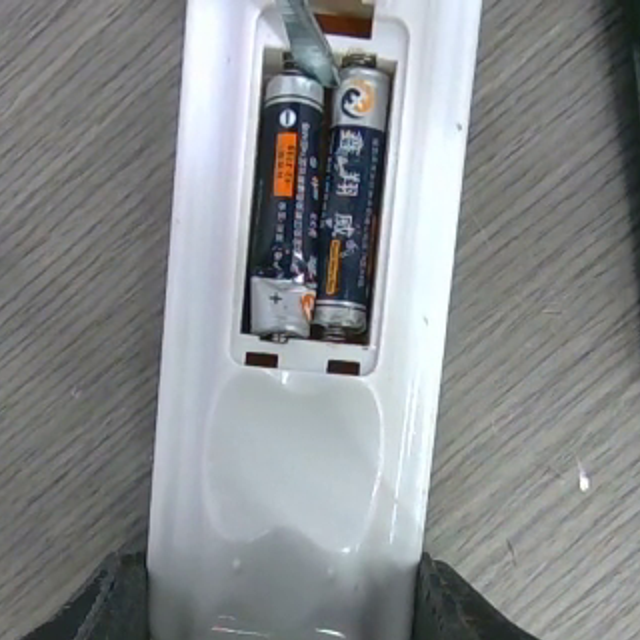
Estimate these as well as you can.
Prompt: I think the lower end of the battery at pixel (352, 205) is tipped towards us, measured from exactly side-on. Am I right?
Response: yes

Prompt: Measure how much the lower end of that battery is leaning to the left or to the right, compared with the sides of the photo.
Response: 5° to the left

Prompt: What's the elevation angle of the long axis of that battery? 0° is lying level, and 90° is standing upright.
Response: 1°

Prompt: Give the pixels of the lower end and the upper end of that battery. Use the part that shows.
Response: (340, 341) and (366, 54)

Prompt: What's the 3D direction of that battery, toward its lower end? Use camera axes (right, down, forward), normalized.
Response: (-0.09, 0.99, -0.11)

